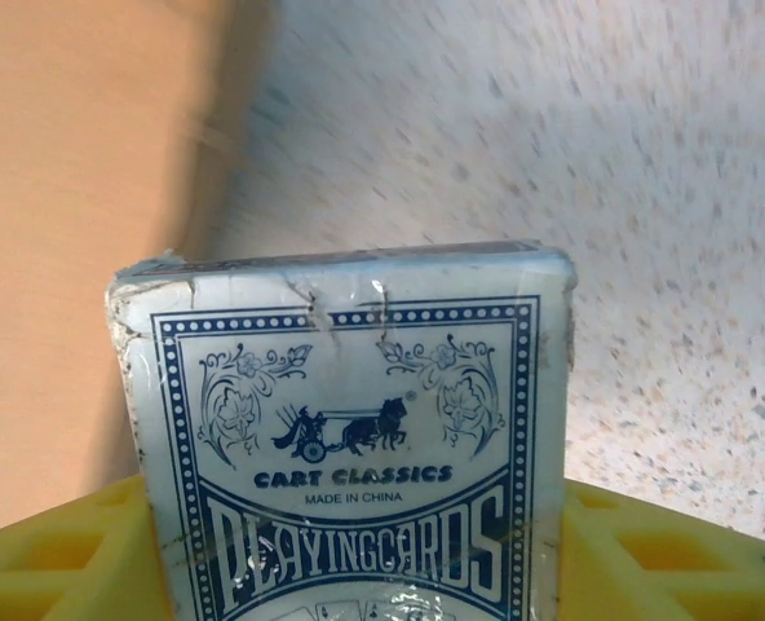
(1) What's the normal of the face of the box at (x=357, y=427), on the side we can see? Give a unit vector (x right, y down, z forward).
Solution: (0.02, 0.17, -0.99)
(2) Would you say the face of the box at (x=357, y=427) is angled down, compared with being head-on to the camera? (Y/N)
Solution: Y
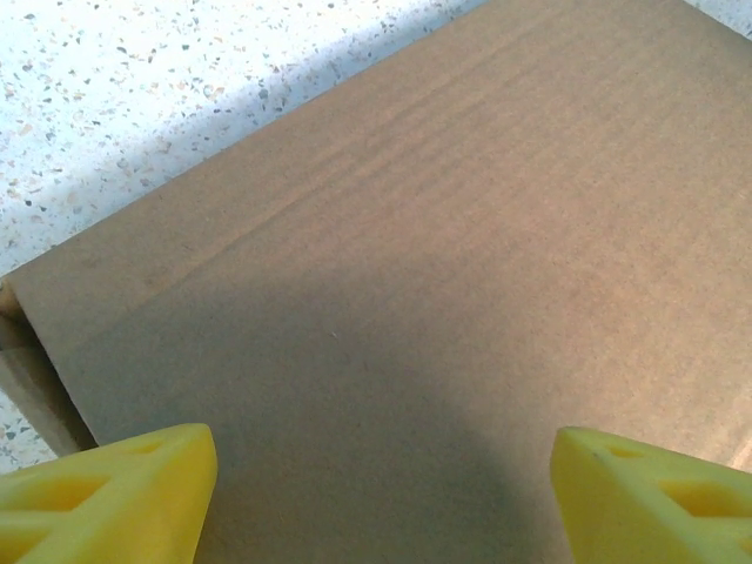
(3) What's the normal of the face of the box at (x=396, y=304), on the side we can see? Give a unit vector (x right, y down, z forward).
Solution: (0.10, -0.43, -0.90)
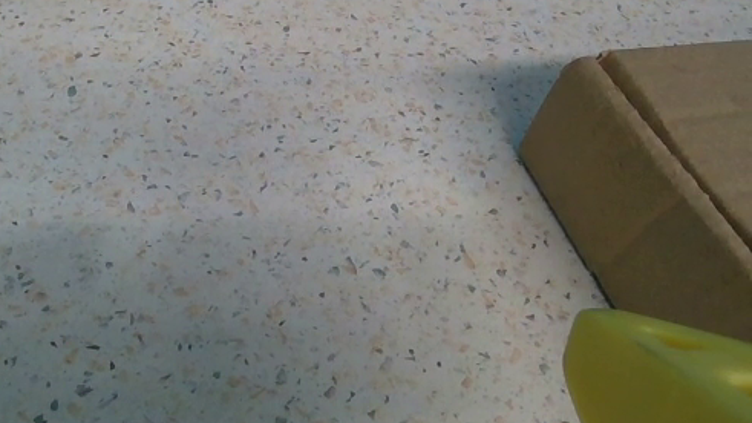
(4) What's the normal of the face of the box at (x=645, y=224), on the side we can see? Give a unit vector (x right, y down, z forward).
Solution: (-0.91, 0.17, -0.37)
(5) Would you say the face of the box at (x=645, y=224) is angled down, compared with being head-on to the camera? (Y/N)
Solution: Y
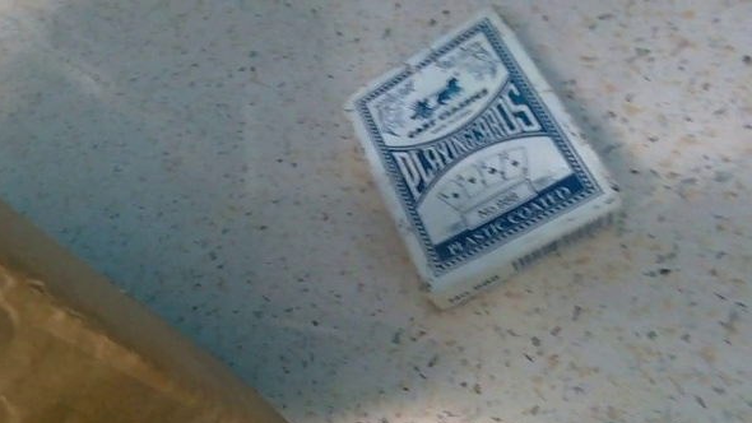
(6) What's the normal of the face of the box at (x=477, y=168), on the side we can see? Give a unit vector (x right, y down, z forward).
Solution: (-0.36, -0.39, -0.85)
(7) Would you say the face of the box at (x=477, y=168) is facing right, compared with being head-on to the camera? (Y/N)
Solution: N
